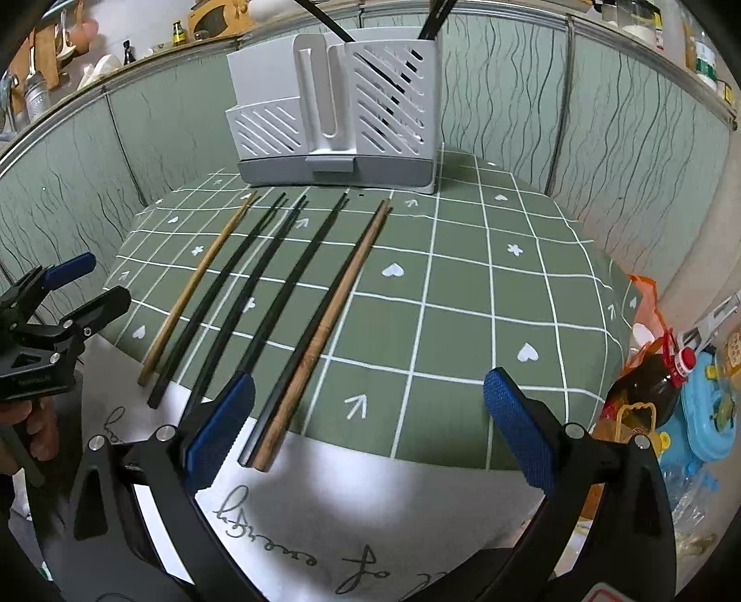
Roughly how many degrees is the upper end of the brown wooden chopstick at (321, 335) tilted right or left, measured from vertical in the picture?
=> right by 26 degrees
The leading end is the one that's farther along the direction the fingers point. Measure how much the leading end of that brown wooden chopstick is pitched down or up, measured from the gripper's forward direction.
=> up by 37 degrees
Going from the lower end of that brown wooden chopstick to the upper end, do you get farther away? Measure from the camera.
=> yes
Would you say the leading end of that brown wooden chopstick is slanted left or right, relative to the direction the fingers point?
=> right
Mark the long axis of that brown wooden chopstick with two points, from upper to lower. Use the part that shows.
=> (388, 200) and (259, 470)
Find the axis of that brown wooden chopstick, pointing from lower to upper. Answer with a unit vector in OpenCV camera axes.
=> x=0.31, y=-0.76, z=0.58
